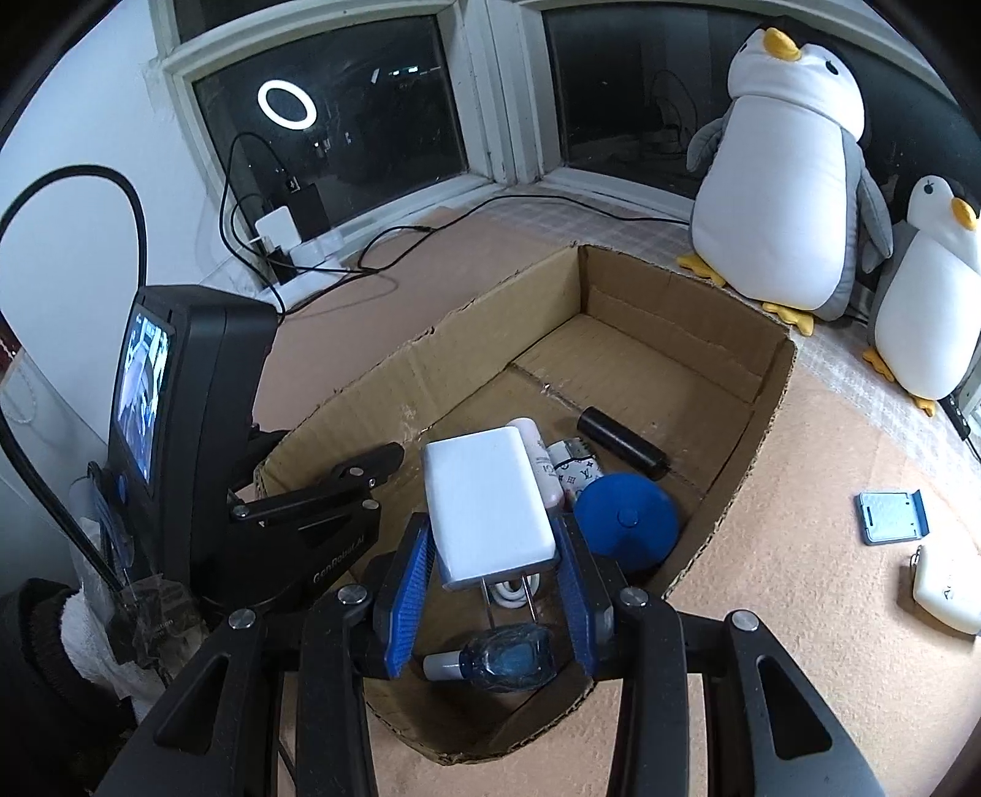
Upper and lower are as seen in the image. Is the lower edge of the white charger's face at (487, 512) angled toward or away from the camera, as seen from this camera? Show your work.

Normal (right, down, forward): (-0.06, -0.51, -0.86)
Result: toward

